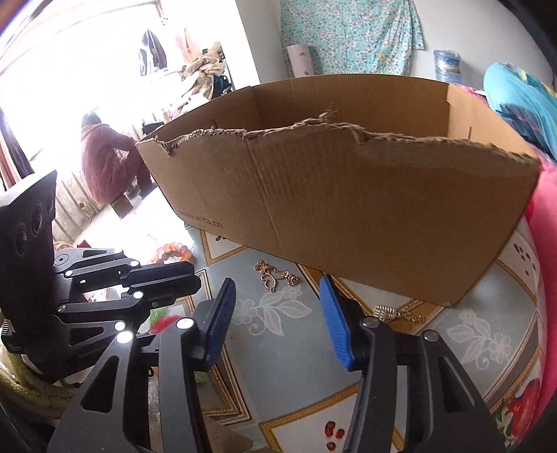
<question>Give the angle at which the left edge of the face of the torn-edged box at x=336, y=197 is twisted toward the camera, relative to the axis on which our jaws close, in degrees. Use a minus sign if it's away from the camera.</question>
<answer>-29</answer>
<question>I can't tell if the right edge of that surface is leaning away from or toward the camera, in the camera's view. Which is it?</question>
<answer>toward</answer>
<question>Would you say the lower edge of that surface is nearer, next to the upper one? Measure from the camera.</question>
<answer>no</answer>
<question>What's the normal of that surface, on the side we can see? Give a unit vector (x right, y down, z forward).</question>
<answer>(-0.48, 0.70, -0.53)</answer>
